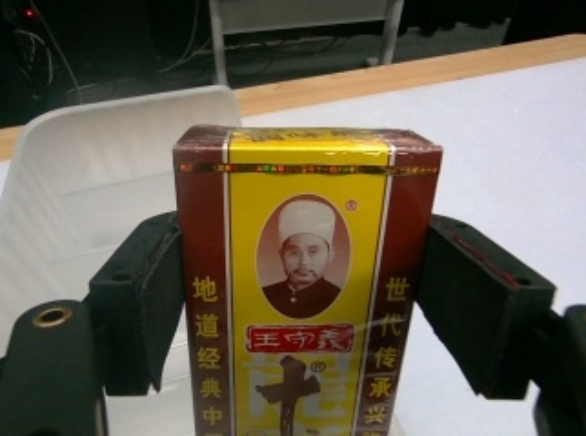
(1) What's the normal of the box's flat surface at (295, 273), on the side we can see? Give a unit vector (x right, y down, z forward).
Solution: (0.09, 0.33, -0.94)
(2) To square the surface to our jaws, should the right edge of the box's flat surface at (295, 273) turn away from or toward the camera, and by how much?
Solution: turn it toward the camera by 1°
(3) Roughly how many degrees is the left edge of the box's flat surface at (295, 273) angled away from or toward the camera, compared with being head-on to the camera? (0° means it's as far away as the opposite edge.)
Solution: toward by 6°
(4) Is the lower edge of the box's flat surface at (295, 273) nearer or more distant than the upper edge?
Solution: more distant
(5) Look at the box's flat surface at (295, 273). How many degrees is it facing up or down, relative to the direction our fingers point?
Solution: down by 2°
